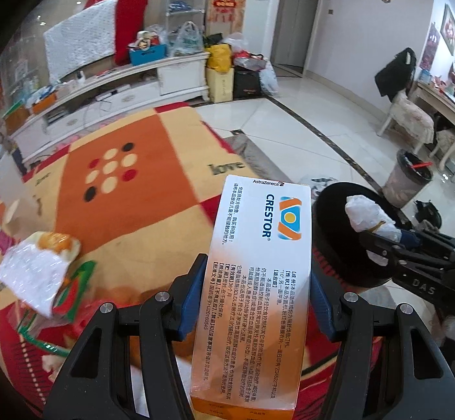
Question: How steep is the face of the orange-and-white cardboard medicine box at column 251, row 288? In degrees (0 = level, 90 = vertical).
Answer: 11°

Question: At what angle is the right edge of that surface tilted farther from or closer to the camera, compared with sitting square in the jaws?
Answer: Farther from the camera by 2°

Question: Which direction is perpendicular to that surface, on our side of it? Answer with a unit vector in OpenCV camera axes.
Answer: [-0.09, -0.45, -0.89]

